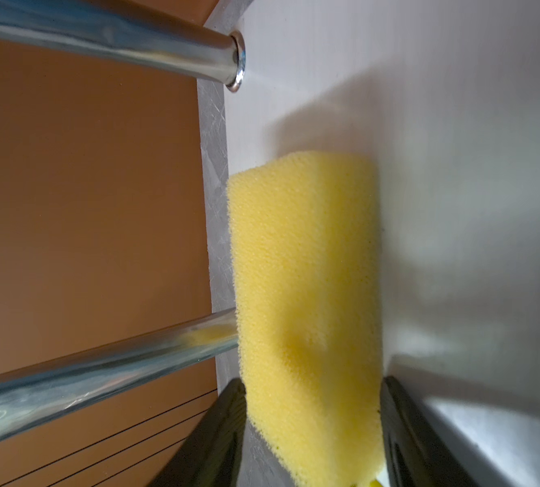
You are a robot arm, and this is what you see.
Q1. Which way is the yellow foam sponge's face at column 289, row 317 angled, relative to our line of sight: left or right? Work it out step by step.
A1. Normal (right, down, forward): x=-0.83, y=0.09, z=-0.54
Result: left

